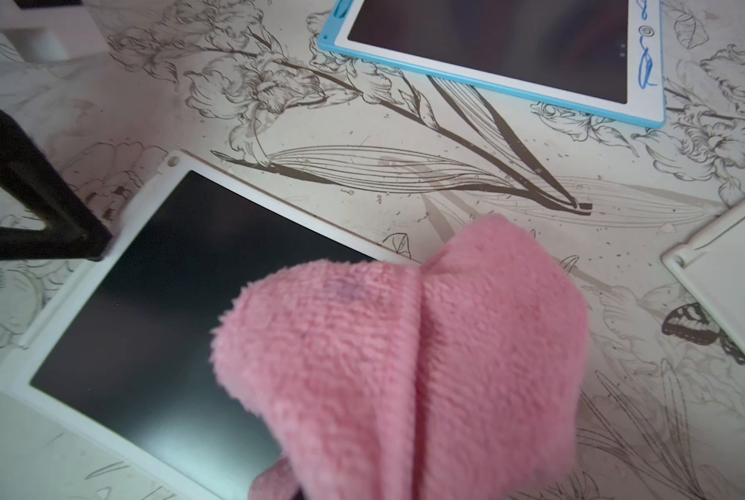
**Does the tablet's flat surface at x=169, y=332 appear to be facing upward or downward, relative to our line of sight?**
Upward

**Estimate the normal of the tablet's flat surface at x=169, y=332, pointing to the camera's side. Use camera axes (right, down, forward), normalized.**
[-0.06, -0.33, -0.94]

